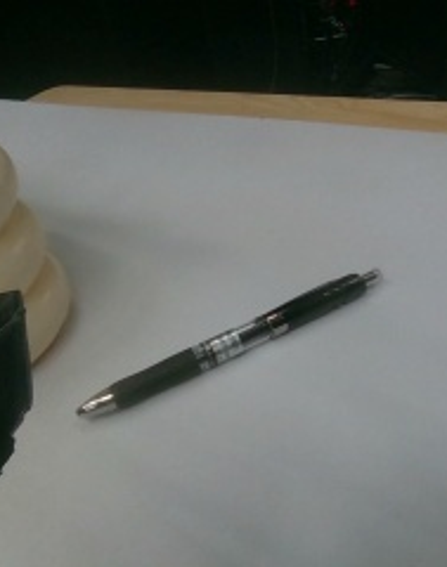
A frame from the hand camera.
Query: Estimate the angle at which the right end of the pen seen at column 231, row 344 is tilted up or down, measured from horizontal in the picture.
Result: up by 25°
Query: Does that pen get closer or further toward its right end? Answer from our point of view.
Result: further
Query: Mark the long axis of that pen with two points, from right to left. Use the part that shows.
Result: column 379, row 273 and column 78, row 415
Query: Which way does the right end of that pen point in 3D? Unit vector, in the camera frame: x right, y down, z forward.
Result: (0.89, -0.39, 0.22)
